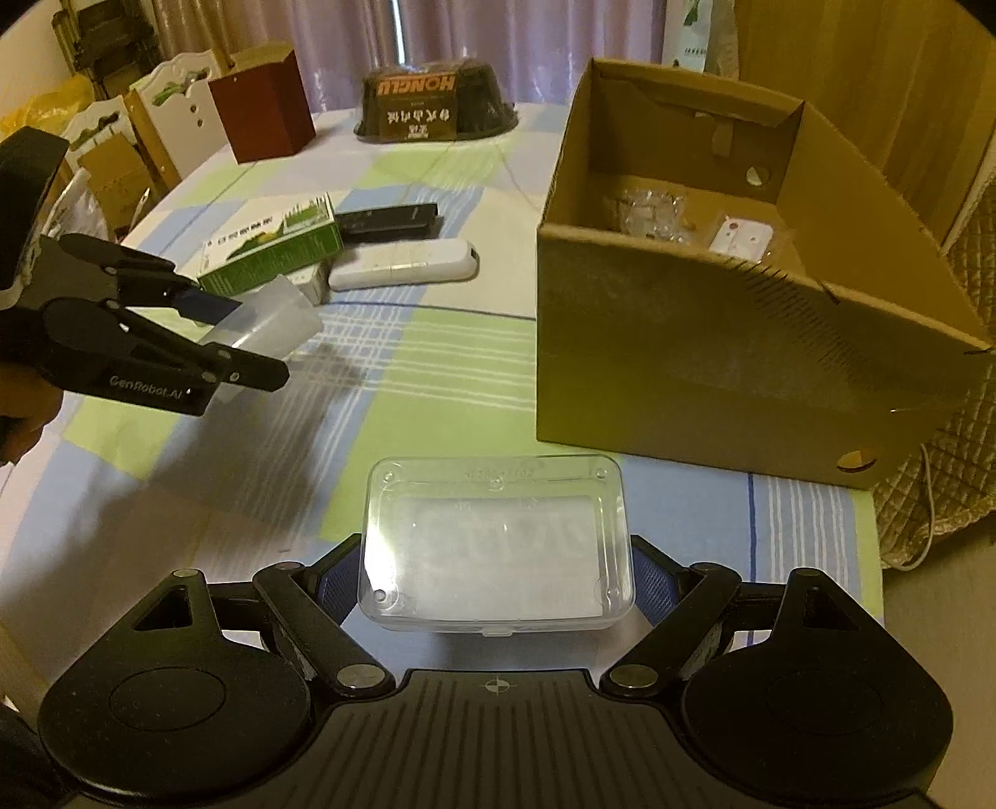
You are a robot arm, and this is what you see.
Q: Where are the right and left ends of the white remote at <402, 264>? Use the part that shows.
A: <478, 256> and <327, 275>
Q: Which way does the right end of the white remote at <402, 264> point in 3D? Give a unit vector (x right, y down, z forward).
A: [1.00, -0.06, -0.04]
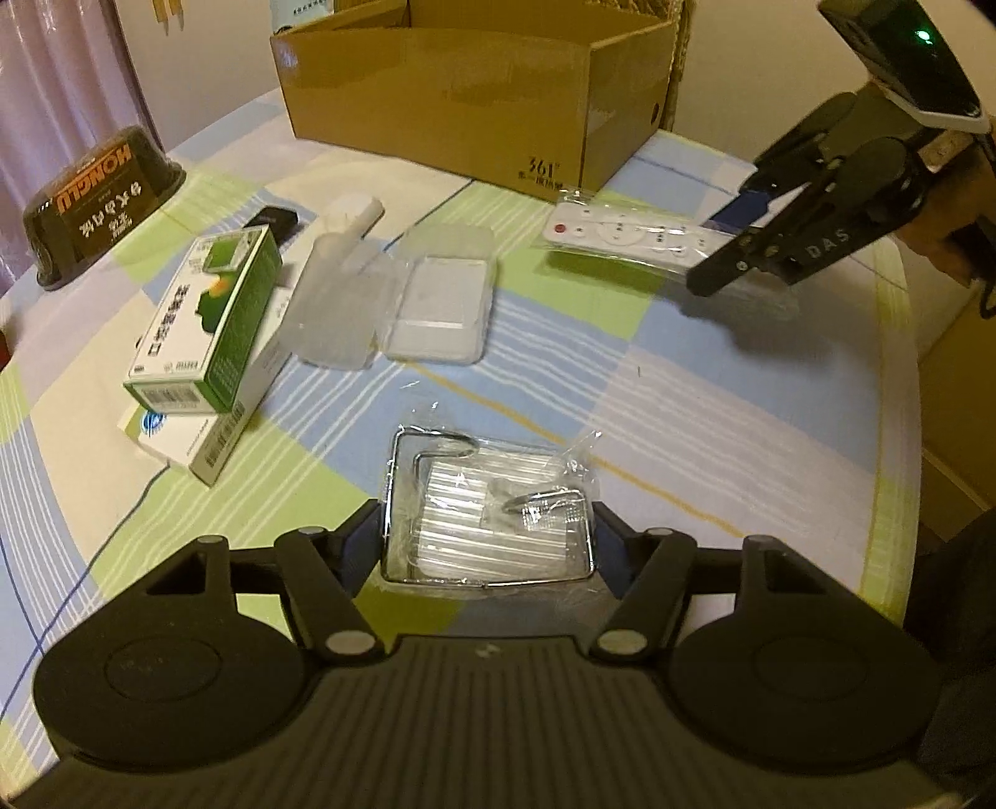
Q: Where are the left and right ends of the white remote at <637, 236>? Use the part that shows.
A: <544, 222> and <729, 256>
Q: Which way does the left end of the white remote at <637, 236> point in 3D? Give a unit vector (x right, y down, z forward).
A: [-0.91, -0.24, 0.32]
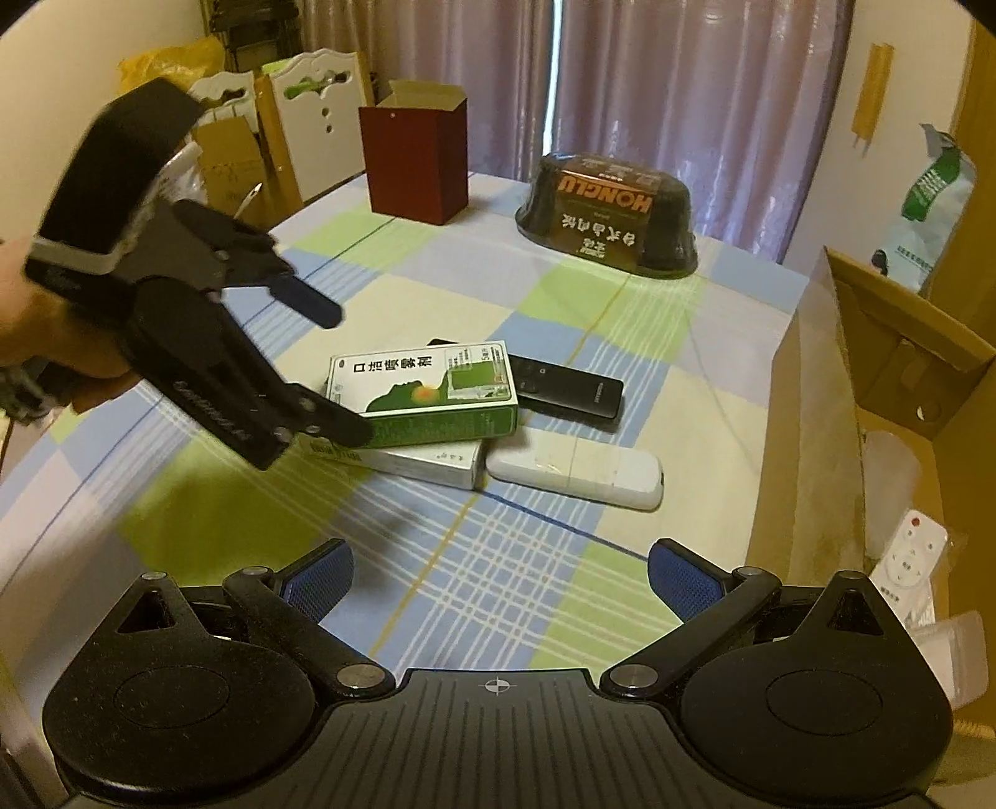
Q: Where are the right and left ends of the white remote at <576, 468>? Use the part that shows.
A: <663, 487> and <488, 449>
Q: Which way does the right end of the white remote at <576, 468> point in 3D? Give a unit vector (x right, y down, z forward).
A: [0.97, 0.20, -0.17]
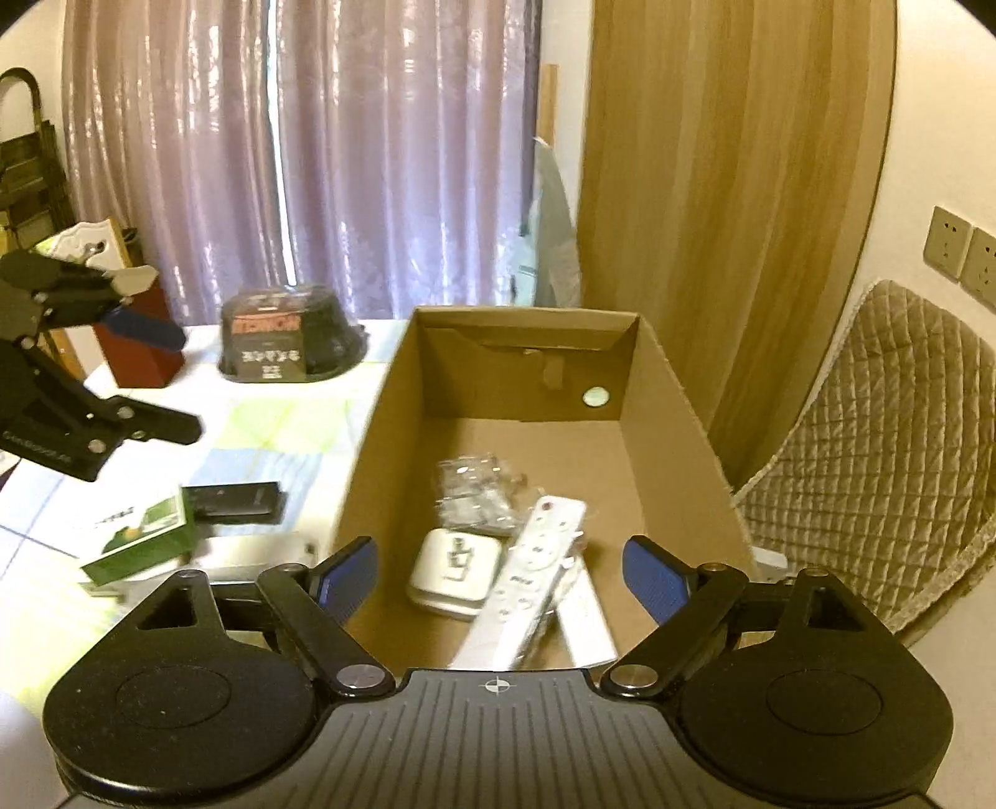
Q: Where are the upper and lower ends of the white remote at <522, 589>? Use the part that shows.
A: <569, 494> and <473, 681>
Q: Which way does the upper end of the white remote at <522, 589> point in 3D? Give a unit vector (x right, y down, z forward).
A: [0.45, -0.69, 0.56]
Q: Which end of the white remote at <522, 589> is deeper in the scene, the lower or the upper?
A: upper
